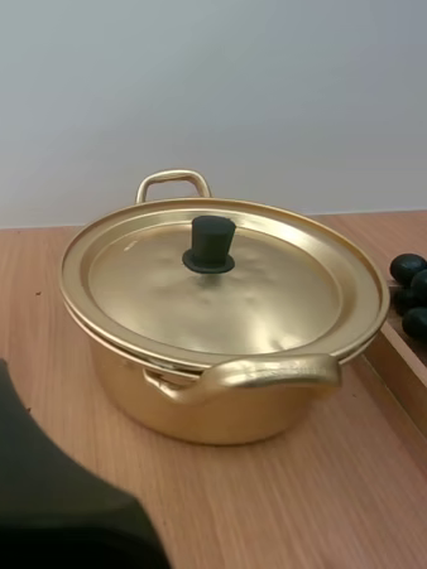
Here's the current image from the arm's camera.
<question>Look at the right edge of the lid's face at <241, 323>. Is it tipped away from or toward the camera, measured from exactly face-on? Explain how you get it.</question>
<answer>Normal (right, down, forward): x=0.09, y=-0.82, z=-0.56
Result: away from the camera</answer>
